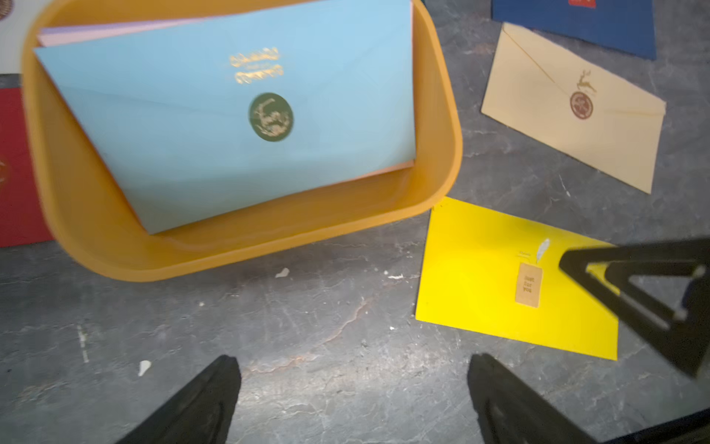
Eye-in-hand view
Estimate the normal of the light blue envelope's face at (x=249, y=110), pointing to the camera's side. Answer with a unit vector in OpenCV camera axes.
[0.28, 0.43, -0.86]
